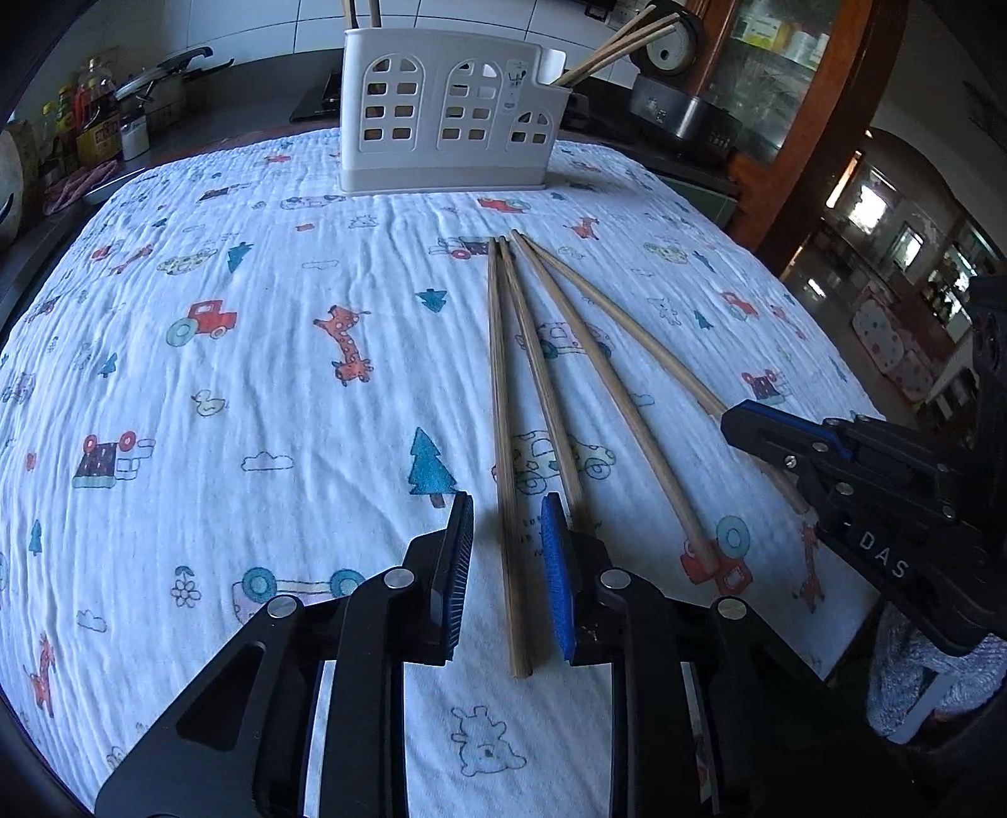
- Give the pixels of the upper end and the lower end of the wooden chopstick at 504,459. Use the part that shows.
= 490,238 and 520,678
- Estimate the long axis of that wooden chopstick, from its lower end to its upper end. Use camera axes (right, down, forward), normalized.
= x=-0.06, y=-0.83, z=0.56
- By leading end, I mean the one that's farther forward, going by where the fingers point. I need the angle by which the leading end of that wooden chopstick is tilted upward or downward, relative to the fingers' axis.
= upward by 40°
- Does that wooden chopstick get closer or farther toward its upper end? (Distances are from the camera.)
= farther
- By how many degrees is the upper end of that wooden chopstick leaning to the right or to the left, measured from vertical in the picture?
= to the left by 4°
